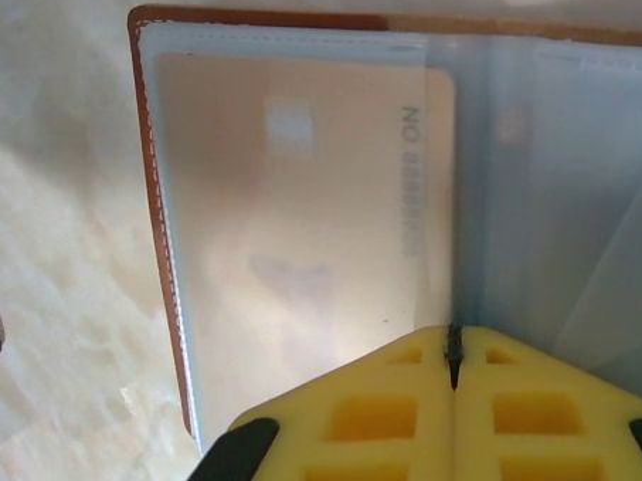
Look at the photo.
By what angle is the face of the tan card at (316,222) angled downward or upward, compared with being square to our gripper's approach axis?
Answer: 11 degrees up
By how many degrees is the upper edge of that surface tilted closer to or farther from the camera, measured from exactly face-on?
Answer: 25 degrees closer
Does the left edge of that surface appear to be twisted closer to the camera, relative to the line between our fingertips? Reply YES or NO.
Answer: NO
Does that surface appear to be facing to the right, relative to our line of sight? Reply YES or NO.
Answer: NO
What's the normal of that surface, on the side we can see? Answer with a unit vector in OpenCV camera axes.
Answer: (-0.52, 0.38, -0.76)
